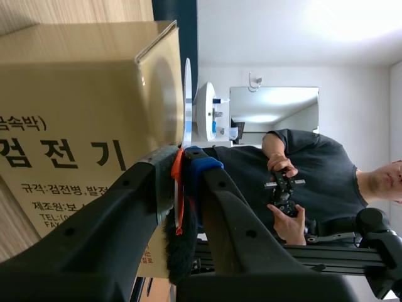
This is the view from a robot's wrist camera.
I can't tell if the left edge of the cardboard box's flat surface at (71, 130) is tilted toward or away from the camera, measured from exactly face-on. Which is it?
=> Away
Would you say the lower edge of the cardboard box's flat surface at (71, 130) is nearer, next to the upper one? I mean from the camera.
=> No
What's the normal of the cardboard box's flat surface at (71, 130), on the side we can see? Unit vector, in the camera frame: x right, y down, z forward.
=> x=-0.08, y=0.58, z=-0.81
